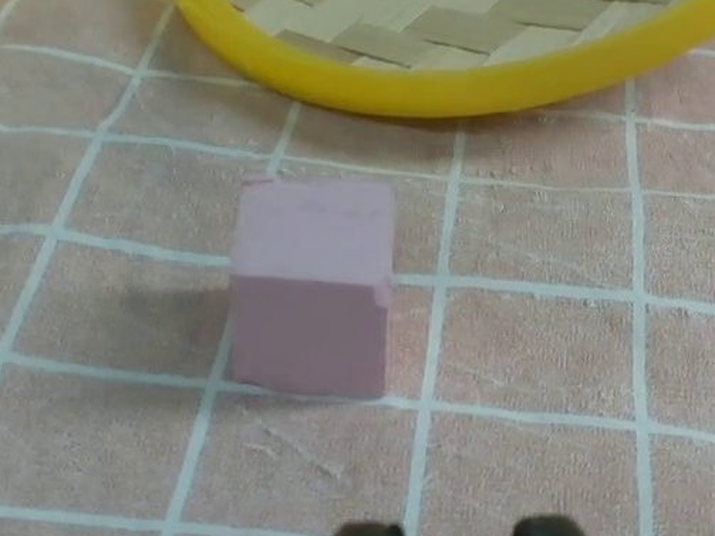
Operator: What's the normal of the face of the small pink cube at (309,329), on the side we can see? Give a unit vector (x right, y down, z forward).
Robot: [-0.13, 0.66, -0.74]
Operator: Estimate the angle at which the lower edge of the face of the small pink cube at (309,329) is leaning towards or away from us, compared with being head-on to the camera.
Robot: 45 degrees away from us
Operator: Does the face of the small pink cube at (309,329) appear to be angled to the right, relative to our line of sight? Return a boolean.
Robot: False
